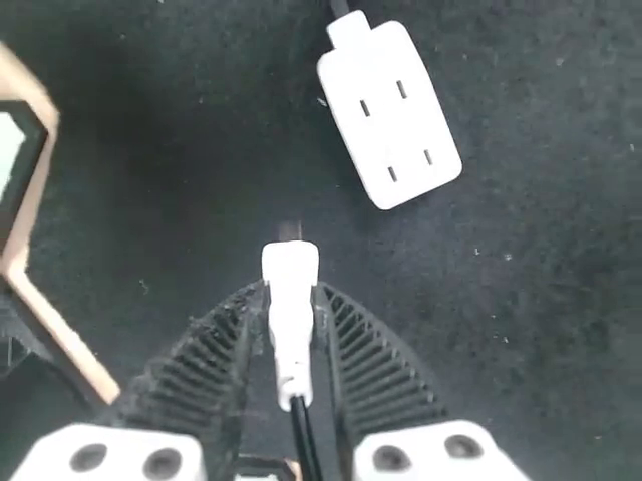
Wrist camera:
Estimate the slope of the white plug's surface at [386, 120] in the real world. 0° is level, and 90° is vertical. 3 degrees
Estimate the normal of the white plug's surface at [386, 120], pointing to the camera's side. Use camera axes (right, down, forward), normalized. (0.01, 0.25, -0.97)
